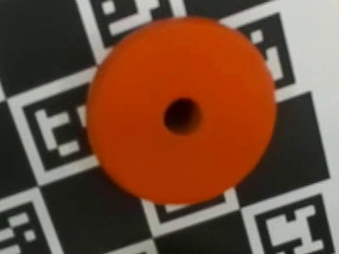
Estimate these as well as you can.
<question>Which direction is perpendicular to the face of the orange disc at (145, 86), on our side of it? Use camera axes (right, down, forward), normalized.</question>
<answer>(0.16, 0.17, -0.97)</answer>
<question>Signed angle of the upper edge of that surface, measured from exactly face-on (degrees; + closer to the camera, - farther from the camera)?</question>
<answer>7</answer>
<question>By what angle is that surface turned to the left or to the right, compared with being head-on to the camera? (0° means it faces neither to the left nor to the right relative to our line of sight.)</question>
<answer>8° right</answer>
